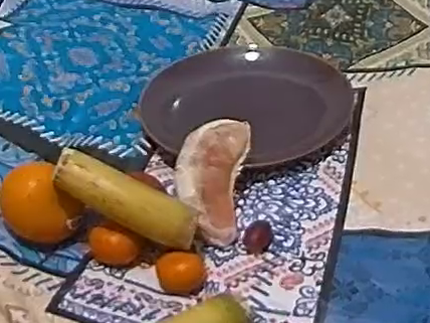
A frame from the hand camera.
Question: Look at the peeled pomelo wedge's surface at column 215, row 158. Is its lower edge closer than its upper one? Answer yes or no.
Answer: yes

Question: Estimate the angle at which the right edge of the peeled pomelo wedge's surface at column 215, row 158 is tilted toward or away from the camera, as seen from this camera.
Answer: away by 9 degrees

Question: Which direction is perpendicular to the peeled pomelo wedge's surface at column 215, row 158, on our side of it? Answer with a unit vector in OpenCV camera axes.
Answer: (0.15, -0.15, -0.98)

